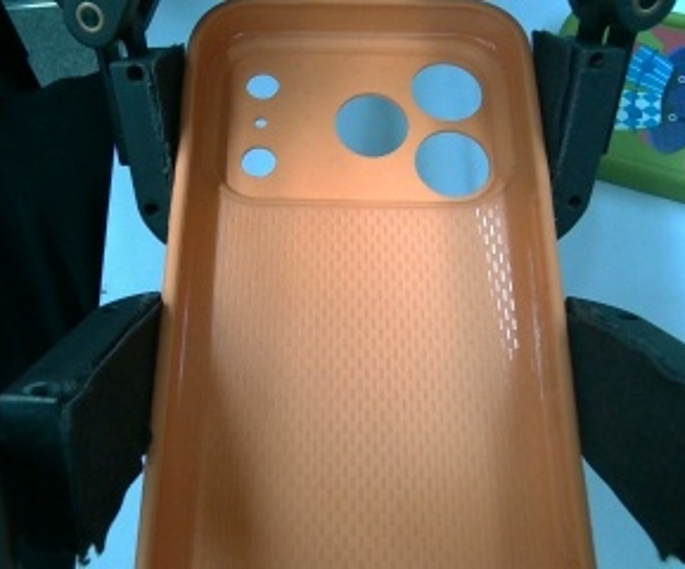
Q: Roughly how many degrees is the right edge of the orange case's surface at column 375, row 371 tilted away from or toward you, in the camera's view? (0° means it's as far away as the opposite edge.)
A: 6° away.
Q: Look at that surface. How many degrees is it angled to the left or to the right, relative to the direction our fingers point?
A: 2° left.
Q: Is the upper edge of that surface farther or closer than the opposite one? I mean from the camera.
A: Farther.
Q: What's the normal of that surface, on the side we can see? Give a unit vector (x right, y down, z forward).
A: (0.04, -0.33, -0.94)
